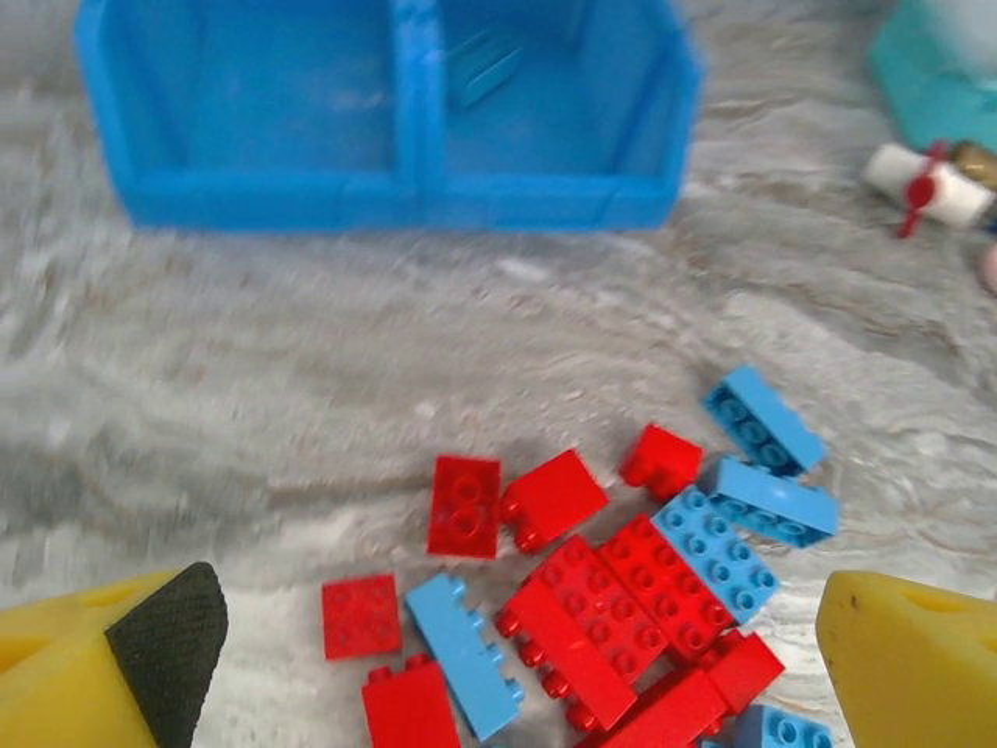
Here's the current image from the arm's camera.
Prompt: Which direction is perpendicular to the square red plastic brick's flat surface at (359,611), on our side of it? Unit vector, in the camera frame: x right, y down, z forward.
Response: (0.16, -0.40, -0.90)

